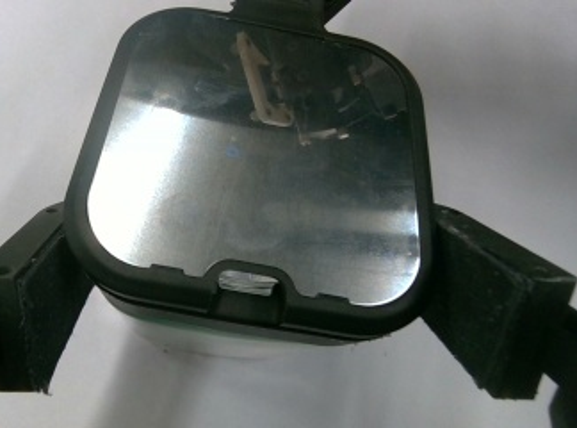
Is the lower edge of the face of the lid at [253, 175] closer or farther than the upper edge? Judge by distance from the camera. Closer
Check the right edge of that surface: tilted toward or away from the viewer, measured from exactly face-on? Away
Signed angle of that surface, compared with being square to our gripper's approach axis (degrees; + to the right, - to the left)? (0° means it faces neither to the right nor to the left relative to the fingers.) 7
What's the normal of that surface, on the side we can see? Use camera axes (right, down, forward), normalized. [0.28, -0.36, -0.89]
